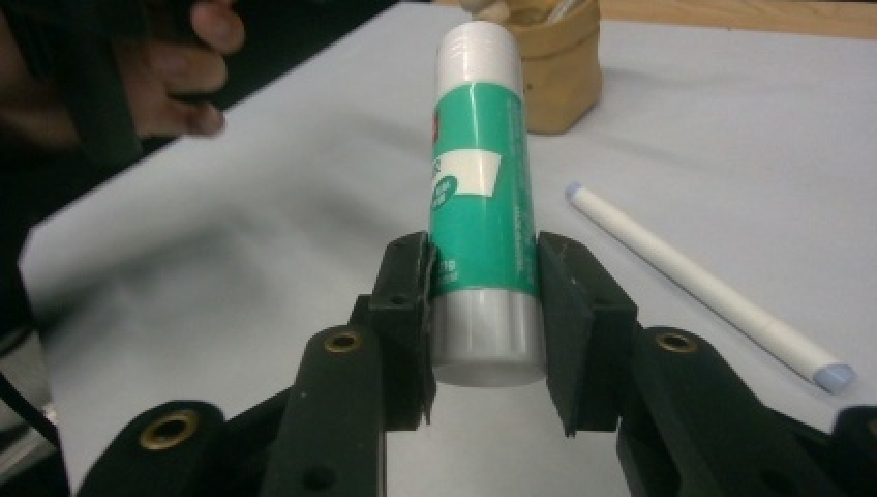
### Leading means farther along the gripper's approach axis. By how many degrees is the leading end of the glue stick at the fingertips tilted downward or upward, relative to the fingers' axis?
44 degrees up

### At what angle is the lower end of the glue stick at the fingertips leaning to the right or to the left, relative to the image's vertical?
3 degrees right

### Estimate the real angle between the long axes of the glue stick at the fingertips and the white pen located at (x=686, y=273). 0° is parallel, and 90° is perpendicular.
36 degrees

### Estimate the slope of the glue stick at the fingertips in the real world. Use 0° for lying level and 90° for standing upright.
15 degrees

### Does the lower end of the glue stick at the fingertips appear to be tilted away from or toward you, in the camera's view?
toward

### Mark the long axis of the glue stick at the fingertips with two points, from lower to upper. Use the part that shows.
(x=489, y=386) and (x=473, y=21)

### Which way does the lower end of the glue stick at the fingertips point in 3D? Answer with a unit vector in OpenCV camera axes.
x=-0.01, y=0.89, z=-0.46

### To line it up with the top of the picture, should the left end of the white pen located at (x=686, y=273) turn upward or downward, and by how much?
turn it 35 degrees down

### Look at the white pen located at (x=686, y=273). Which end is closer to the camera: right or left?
right

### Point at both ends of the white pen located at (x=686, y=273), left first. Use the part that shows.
(x=567, y=188) and (x=845, y=385)

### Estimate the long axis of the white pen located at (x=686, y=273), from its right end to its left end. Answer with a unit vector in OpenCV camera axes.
x=-0.45, y=-0.55, z=0.70

